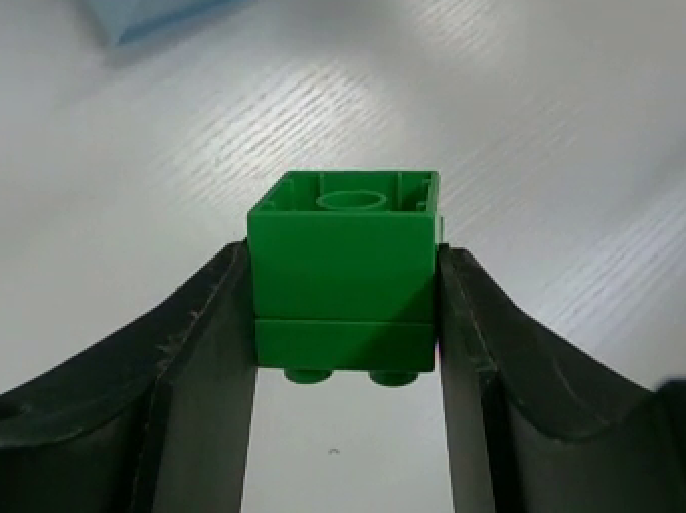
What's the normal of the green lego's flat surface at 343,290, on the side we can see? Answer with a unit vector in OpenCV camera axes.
x=-0.14, y=0.35, z=-0.93
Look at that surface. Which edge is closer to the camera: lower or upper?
Upper
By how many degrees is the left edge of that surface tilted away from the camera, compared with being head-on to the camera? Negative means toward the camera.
9
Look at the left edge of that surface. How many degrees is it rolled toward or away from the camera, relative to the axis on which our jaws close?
5° away
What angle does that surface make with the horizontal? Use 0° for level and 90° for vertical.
30°
